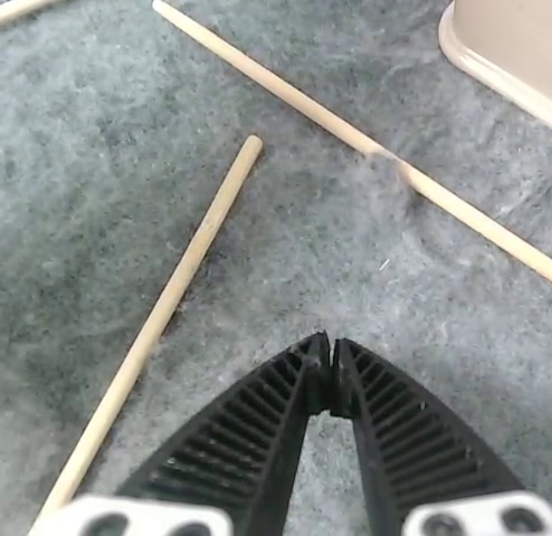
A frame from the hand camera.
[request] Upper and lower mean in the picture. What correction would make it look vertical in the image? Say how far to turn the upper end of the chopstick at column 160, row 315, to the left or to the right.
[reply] turn it left by 29°
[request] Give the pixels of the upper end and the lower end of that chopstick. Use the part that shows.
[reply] column 258, row 138 and column 42, row 533
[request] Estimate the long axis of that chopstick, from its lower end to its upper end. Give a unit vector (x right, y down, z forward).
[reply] [0.44, -0.88, 0.17]
